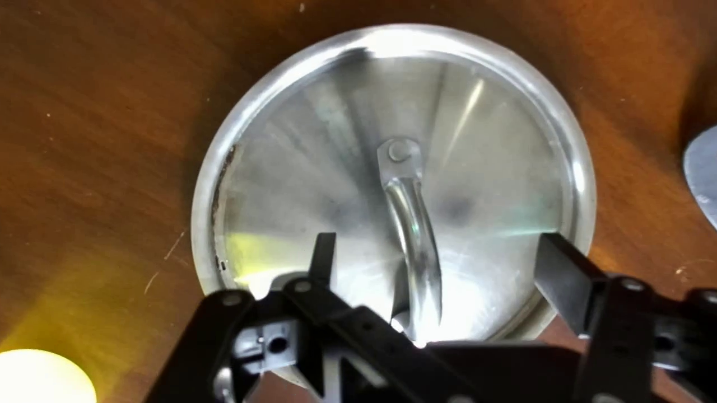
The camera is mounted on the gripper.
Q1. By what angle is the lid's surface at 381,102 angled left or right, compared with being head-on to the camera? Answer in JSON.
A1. {"direction": "right", "degrees": 9}

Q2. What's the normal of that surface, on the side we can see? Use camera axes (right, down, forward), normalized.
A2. [0.10, 0.34, -0.93]

